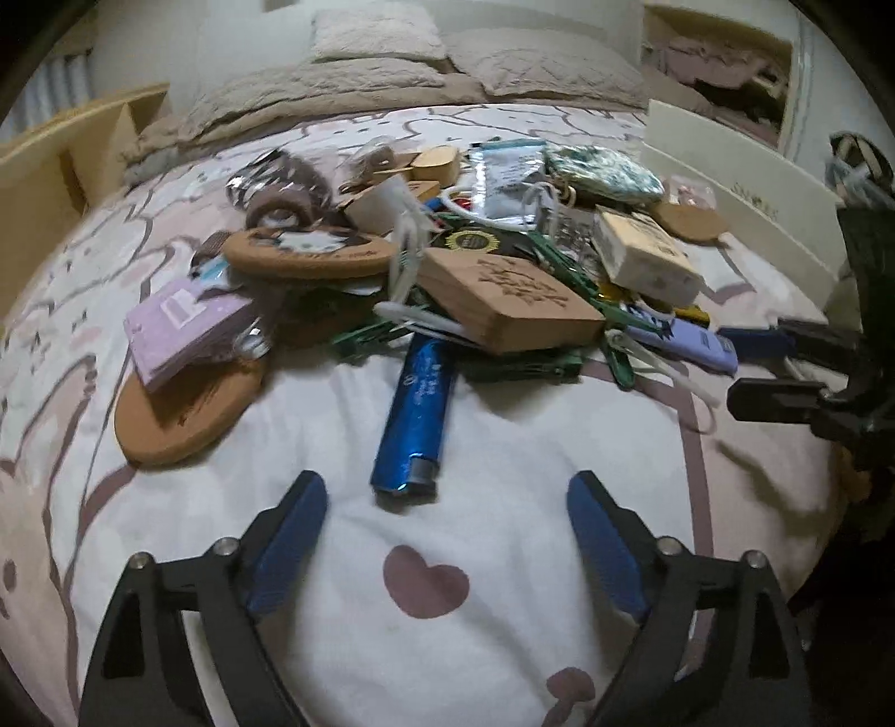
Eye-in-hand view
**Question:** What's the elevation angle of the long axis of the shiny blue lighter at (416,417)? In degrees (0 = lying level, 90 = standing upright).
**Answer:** 2°

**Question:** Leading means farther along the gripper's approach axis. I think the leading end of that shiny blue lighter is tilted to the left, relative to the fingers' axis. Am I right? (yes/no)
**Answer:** no

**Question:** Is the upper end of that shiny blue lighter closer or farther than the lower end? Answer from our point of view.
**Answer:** farther

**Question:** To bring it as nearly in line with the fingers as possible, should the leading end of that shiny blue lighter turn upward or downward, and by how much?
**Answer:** turn it downward by 35°

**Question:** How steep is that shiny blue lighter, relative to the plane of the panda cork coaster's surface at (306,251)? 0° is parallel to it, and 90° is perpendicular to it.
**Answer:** 19°

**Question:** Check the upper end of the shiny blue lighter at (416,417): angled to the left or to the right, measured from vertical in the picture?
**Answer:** to the right

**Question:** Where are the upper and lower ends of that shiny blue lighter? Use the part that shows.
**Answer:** (434,337) and (399,497)

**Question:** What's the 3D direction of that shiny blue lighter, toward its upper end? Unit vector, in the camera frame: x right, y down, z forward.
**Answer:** (0.13, -0.72, 0.68)

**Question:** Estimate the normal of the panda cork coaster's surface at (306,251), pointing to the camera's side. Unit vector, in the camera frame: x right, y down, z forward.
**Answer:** (0.23, -0.85, -0.47)

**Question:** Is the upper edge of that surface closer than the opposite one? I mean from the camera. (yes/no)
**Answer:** no

